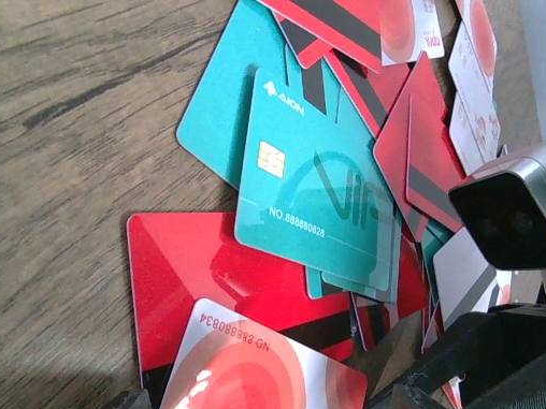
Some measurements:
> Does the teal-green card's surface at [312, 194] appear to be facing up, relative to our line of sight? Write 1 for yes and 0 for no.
1
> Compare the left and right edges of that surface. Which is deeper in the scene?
Right
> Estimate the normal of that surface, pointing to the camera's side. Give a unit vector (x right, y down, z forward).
x=0.72, y=-0.14, z=-0.68
